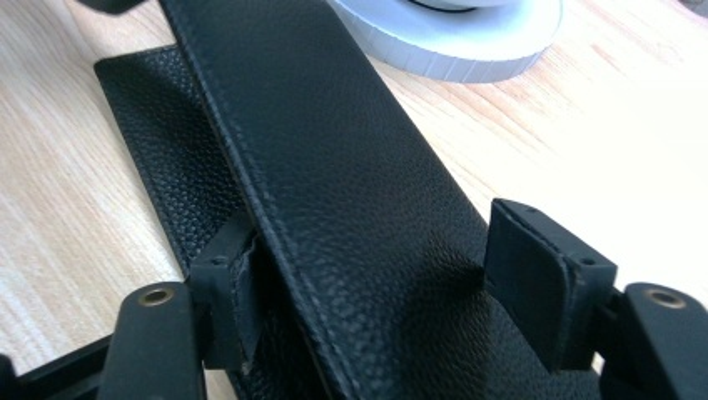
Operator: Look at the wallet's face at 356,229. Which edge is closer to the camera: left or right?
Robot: left
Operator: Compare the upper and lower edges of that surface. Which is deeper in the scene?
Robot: upper
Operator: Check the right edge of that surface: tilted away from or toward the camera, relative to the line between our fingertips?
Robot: away
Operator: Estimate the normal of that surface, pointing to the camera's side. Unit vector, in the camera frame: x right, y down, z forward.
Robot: (0.45, -0.52, -0.73)
